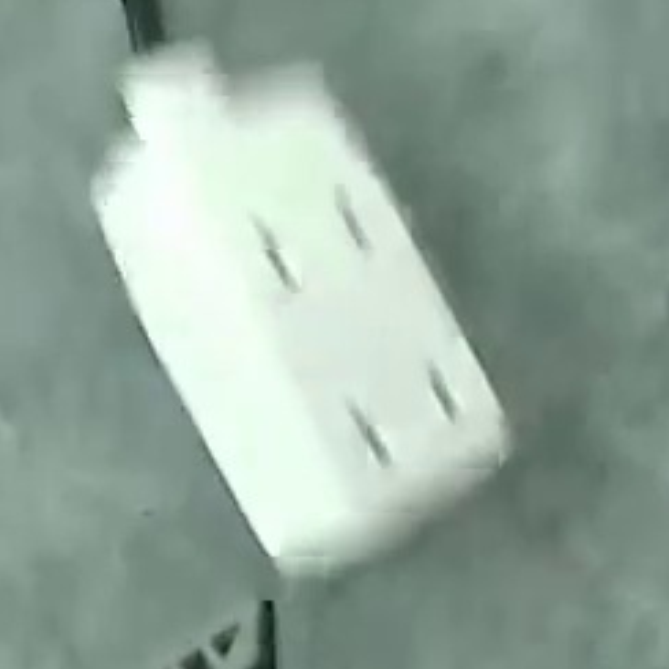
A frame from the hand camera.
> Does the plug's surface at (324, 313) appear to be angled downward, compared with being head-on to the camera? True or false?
false
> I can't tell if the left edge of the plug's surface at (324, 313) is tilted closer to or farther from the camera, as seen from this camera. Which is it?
closer to the camera
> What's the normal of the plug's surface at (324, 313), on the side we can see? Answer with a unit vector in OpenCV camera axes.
x=0.45, y=-0.25, z=-0.86
